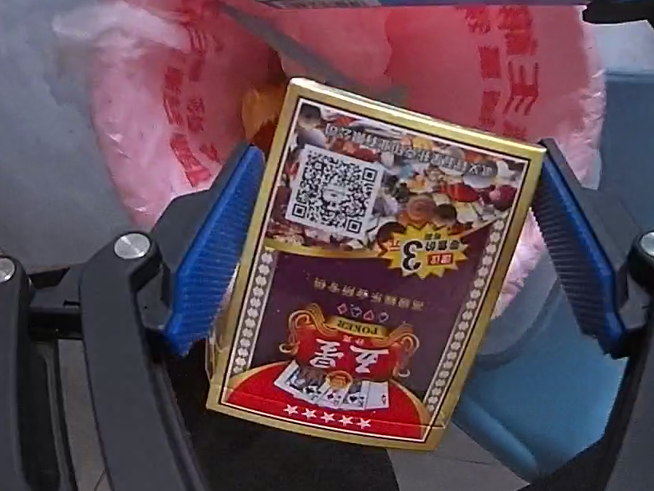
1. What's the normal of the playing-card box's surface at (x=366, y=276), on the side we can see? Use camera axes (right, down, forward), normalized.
[-0.03, 0.29, -0.95]
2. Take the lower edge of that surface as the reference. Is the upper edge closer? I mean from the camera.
Yep
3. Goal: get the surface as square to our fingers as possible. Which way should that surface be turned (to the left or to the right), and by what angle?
Turn it left by 6°
